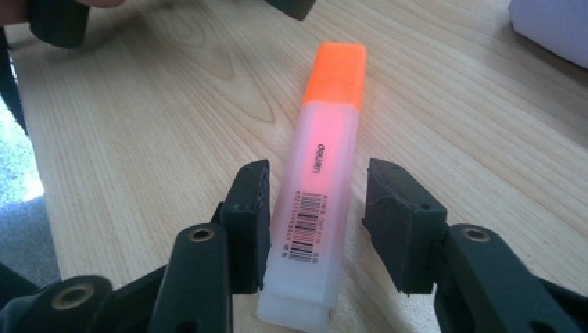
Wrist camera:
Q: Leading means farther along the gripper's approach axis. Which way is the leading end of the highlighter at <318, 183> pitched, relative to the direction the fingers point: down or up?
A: up
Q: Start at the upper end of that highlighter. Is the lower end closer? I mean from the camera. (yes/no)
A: yes
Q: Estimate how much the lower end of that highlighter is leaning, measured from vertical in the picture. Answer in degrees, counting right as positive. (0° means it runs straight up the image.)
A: -11
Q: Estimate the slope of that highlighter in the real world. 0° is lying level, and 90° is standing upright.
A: 1 deg
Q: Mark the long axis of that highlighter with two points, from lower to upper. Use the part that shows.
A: <291, 327> and <344, 42>
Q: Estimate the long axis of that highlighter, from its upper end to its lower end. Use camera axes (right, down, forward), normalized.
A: [-0.20, 0.84, -0.50]
